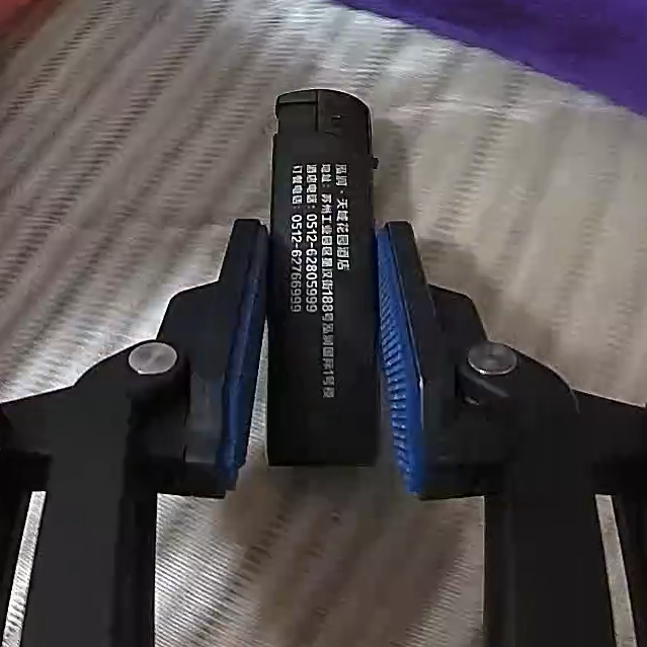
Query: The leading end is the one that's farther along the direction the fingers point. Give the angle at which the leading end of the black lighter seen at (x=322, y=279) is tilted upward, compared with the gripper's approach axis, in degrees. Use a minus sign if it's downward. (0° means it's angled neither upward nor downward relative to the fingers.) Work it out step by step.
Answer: Ends: upper (x=319, y=90); lower (x=324, y=466)
Axis, lower to upper (right, down, forward): [-0.01, -0.97, 0.26]
Fingers: [0.00, -0.60, 0.80]
Result: 38
